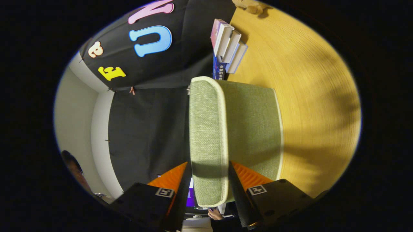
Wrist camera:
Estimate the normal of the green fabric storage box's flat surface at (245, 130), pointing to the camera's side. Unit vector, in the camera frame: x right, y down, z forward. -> (0.25, -0.17, -0.95)
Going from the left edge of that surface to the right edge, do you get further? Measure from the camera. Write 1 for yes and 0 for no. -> 1
